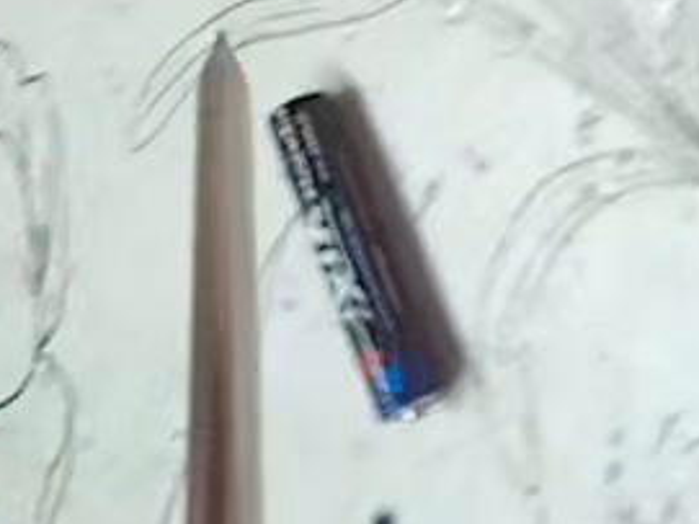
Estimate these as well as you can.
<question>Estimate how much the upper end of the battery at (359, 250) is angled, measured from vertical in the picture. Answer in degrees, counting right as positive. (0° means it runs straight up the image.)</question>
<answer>-21</answer>
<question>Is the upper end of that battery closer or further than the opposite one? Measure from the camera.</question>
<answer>Further</answer>
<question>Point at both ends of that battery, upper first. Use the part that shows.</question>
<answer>(299, 96) and (422, 411)</answer>
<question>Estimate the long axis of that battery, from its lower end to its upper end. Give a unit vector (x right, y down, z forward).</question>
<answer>x=-0.38, y=-0.90, z=0.23</answer>
